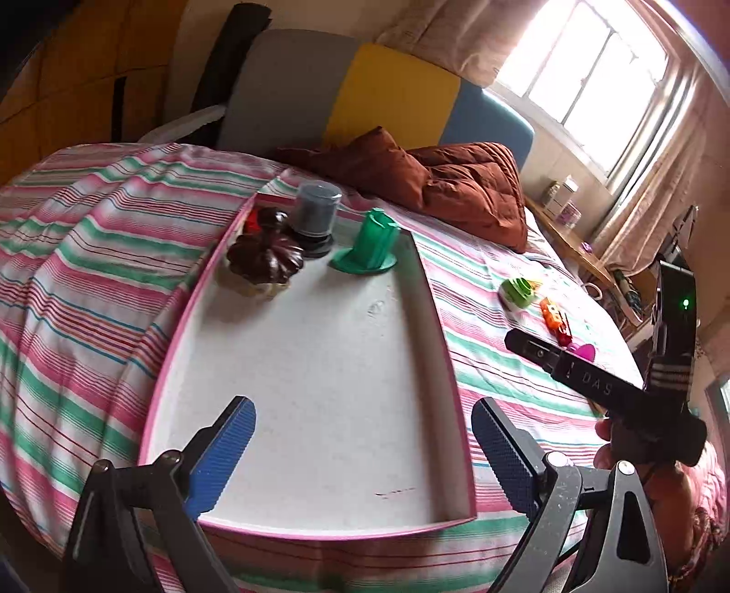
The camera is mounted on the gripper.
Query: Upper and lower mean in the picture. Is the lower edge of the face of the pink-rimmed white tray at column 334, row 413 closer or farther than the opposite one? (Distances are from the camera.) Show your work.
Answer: Normal (right, down, forward): (0.33, -0.68, -0.66)
Result: Closer
